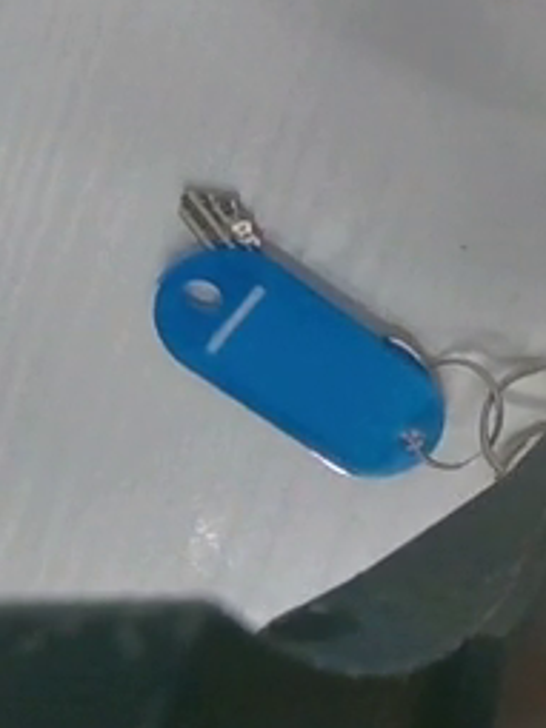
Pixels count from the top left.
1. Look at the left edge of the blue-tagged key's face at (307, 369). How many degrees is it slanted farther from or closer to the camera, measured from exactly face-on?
7° farther from the camera.
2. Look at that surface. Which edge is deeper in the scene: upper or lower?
The lower edge.
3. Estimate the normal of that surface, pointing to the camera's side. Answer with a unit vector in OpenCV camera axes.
[-0.14, 0.36, -0.92]
